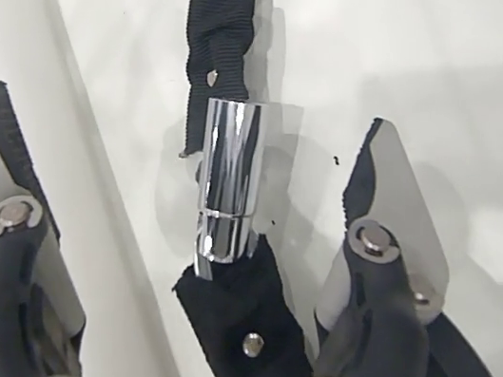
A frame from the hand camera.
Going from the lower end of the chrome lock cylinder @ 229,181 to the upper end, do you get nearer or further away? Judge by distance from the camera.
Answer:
nearer
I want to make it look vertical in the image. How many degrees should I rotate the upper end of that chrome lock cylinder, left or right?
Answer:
turn it left by 8 deg
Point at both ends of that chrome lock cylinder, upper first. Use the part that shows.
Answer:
241,100 and 217,265
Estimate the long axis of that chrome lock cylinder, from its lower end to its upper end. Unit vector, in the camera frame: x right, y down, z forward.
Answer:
x=0.15, y=-0.96, z=-0.23
